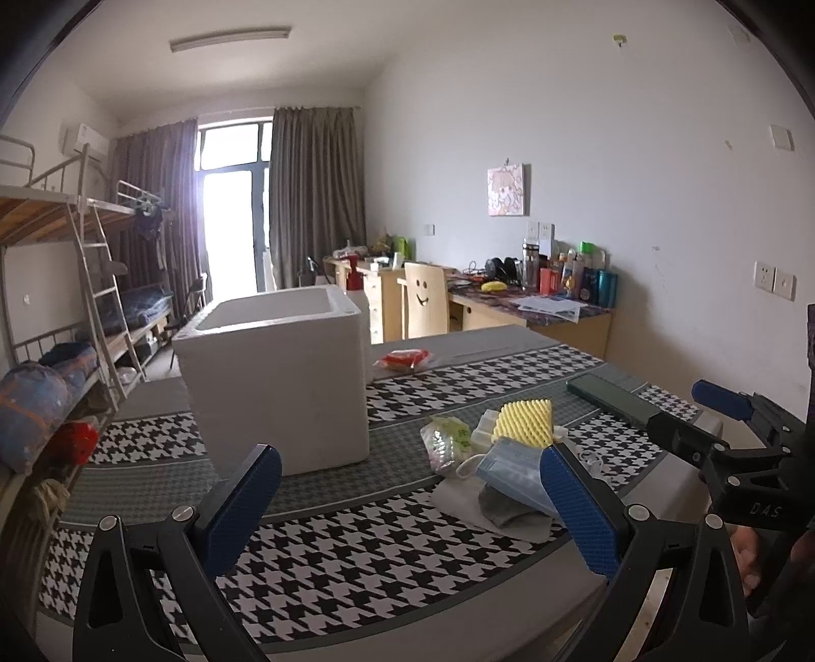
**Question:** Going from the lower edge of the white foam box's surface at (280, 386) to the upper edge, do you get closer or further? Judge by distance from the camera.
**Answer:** closer

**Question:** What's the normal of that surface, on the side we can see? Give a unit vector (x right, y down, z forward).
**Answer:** [0.35, 0.29, -0.89]

